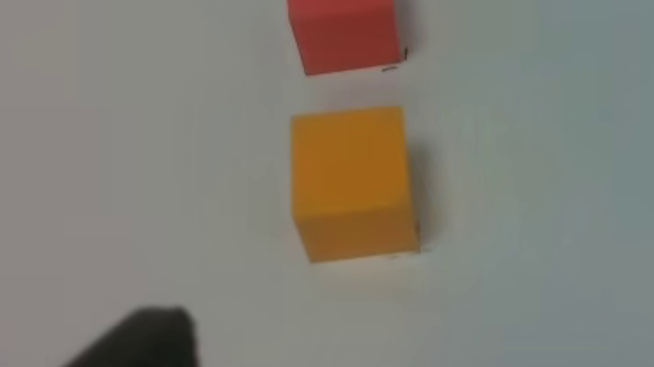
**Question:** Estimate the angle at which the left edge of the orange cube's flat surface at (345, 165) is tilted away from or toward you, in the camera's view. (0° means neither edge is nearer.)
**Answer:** 9° away

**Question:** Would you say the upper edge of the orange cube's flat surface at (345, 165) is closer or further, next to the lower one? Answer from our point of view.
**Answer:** further

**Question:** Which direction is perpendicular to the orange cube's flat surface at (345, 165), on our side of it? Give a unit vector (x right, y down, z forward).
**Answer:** x=-0.15, y=-0.44, z=-0.89

